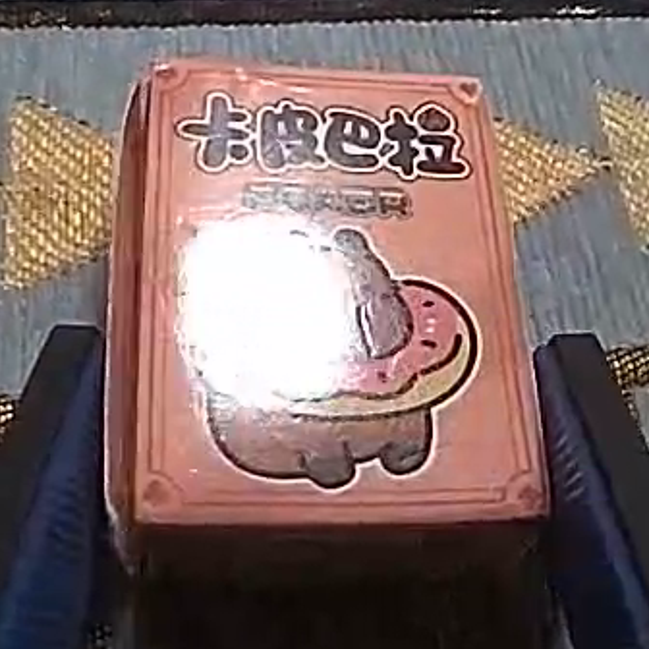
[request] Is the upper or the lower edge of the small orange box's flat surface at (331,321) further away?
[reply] upper
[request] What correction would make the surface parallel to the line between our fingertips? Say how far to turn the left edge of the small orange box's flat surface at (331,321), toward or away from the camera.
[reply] turn it away from the camera by 6°
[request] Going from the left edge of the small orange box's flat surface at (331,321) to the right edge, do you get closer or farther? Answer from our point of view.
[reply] farther
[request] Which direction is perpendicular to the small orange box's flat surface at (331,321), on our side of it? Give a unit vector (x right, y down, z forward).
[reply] [0.13, -0.46, -0.88]
